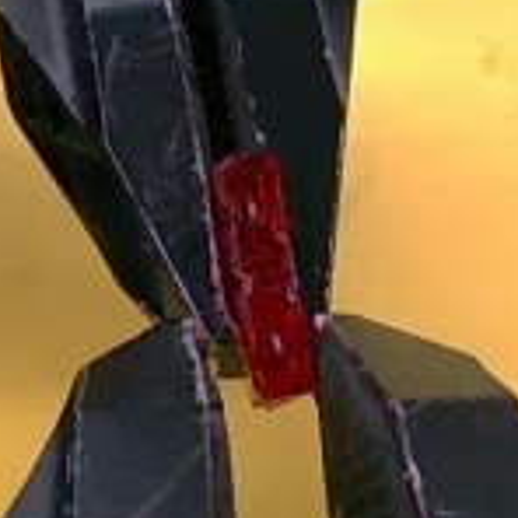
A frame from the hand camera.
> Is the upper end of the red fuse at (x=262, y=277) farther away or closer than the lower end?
farther away
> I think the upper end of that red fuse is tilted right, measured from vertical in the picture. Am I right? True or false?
false
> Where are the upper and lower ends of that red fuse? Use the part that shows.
(x=237, y=154) and (x=288, y=401)
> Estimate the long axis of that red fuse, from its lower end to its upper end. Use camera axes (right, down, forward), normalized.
(-0.19, -0.94, 0.28)
